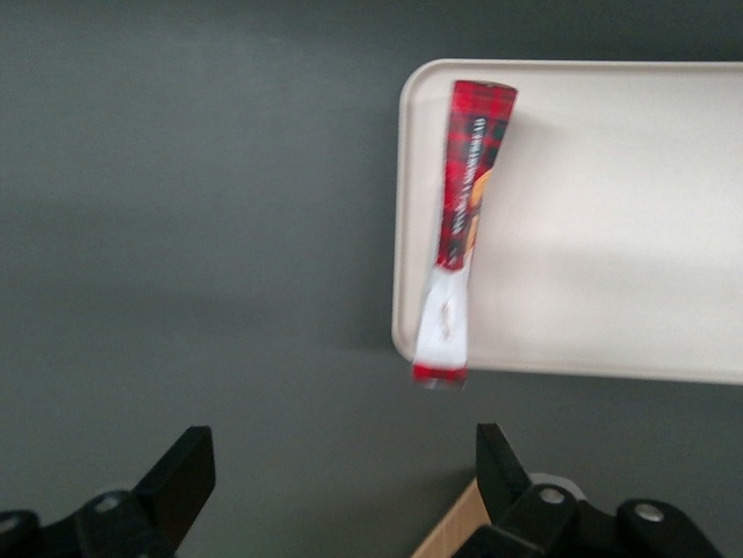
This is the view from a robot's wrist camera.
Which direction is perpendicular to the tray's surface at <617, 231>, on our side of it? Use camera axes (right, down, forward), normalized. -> x=-0.10, y=0.25, z=-0.96
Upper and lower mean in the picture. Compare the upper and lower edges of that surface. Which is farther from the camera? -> lower
